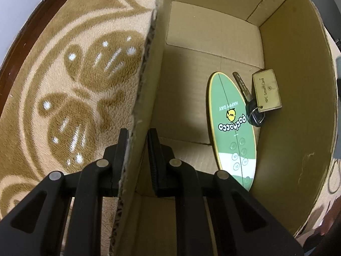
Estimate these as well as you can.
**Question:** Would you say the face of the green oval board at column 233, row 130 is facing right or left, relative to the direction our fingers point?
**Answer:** left

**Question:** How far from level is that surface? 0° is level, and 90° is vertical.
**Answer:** 2 degrees

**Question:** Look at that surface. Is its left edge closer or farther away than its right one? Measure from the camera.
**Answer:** closer

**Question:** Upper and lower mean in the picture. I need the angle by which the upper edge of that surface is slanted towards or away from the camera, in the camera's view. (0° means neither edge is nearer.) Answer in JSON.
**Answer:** {"direction": "towards", "degrees": 2}

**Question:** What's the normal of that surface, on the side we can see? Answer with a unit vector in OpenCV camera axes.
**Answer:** x=0.09, y=0.02, z=-1.00

